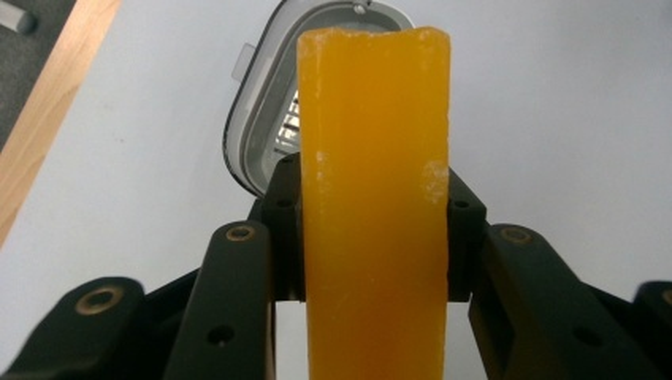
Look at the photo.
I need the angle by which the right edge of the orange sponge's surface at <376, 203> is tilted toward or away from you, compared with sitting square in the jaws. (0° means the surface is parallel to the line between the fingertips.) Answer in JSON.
{"direction": "away", "degrees": 2}
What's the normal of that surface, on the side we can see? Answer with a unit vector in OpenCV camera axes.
[0.03, 0.09, -1.00]
